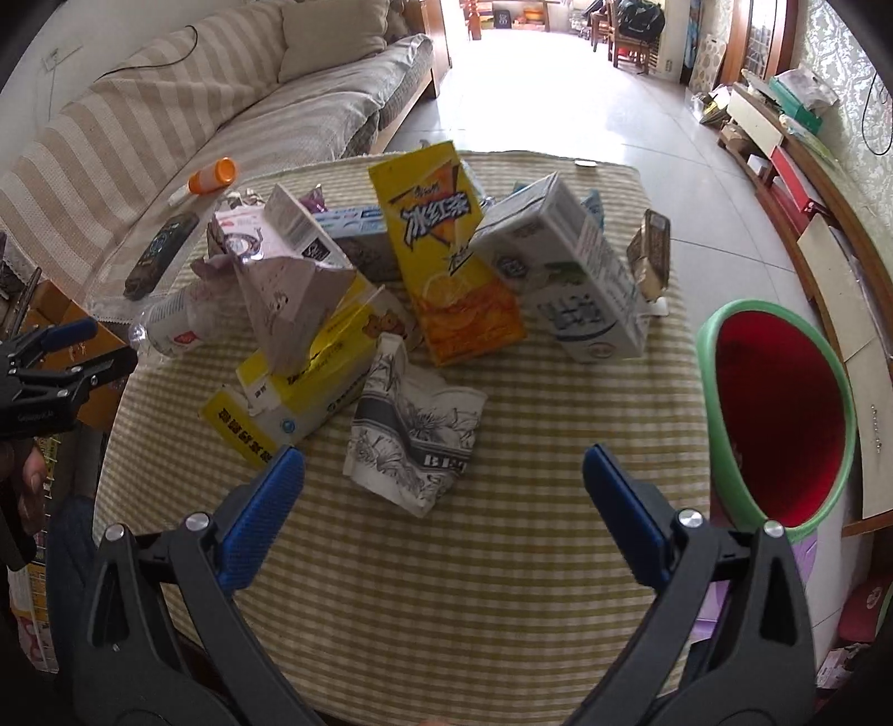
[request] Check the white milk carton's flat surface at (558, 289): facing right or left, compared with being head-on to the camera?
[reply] left
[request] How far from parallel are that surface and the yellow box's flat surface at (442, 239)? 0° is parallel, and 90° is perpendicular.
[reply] 60 degrees
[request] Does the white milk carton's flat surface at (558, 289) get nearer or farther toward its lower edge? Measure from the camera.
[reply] farther
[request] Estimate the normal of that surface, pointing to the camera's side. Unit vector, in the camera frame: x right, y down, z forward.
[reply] [-0.43, 0.83, -0.35]
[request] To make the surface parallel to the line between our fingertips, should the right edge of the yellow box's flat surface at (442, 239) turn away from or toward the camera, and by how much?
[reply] turn it away from the camera by 3 degrees
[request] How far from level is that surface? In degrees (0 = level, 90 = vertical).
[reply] 36 degrees
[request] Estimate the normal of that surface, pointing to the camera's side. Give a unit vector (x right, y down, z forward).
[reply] [-0.05, 0.16, -0.99]
